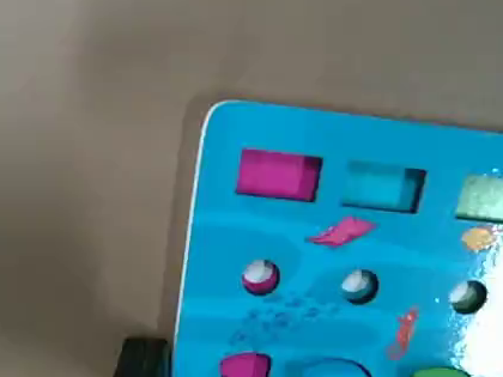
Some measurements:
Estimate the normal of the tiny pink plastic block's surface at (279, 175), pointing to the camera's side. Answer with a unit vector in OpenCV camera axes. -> x=0.22, y=0.17, z=-0.96
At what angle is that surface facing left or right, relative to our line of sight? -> right by 16 deg
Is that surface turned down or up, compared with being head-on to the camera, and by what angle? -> down by 9 deg
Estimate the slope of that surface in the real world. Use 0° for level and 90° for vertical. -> 1 deg
